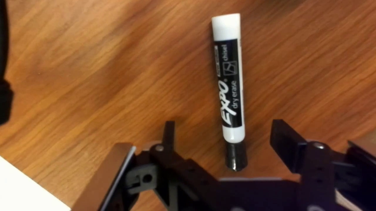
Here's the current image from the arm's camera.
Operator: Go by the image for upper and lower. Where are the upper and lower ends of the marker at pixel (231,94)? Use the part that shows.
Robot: (225,14) and (236,171)
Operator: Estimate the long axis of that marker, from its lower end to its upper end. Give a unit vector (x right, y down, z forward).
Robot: [-0.15, -0.90, -0.40]
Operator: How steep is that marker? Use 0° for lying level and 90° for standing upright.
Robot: 4°
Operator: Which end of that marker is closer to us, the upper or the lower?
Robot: The upper end
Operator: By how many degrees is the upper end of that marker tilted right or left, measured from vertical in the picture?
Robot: 4° left
